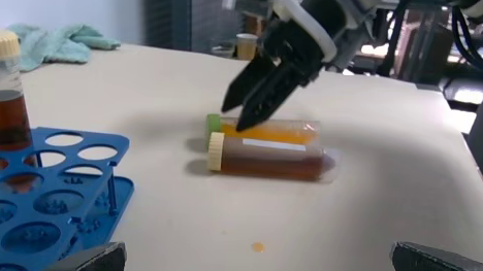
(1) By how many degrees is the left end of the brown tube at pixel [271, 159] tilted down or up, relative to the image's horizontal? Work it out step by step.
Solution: Ends: left [208, 153]; right [335, 166]
Result: up by 6°
